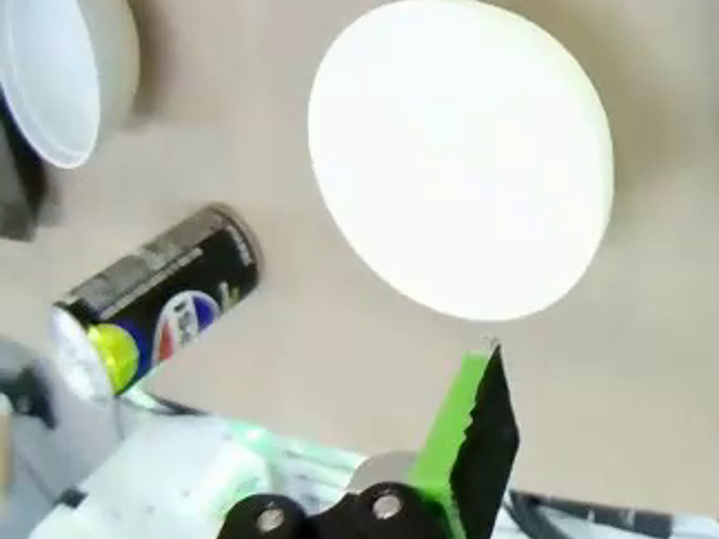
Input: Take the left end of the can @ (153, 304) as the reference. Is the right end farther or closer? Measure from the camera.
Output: Farther
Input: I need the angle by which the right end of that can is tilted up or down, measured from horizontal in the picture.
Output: Up by 36°
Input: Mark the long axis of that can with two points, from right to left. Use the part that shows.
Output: (250, 237) and (60, 373)
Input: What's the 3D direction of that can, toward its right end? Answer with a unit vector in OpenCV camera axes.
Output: (0.60, -0.48, 0.64)
